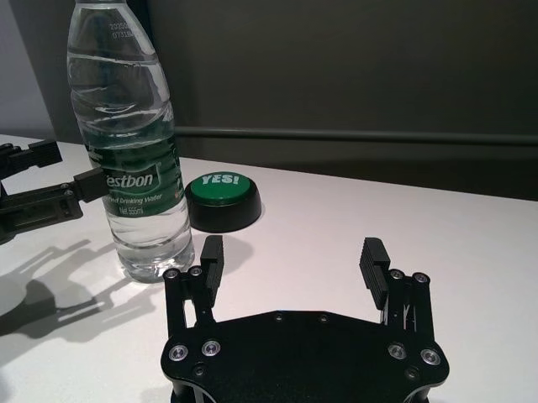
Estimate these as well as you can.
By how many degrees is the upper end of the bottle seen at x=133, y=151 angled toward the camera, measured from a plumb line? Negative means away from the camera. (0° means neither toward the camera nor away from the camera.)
-1

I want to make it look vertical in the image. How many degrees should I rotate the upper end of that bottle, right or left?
Turn it 13 deg right

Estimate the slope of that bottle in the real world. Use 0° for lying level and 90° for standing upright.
89 deg

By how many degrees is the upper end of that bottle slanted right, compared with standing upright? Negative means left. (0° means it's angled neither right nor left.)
0

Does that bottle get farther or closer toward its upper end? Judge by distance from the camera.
Closer

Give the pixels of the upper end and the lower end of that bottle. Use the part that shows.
x=99, y=0 and x=163, y=279

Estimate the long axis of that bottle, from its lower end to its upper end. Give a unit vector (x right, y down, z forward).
x=-0.01, y=-0.87, z=-0.50

